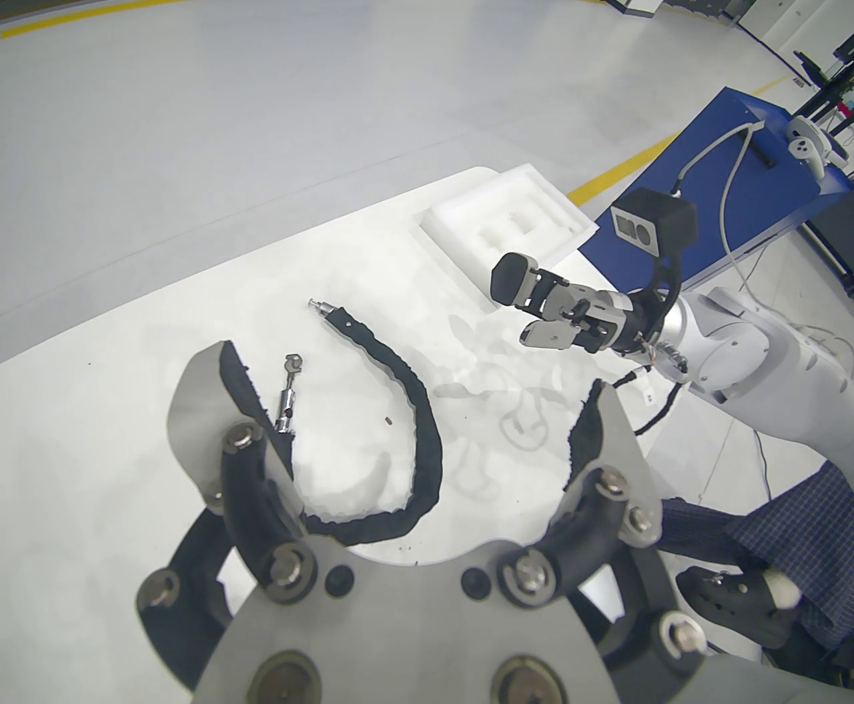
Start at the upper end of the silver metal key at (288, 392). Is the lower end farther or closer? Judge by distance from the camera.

closer

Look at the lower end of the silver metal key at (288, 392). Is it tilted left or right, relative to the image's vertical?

left

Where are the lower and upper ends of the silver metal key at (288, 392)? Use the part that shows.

(282, 432) and (295, 353)

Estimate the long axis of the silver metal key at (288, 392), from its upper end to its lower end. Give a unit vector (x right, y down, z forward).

[0.05, 0.87, -0.49]

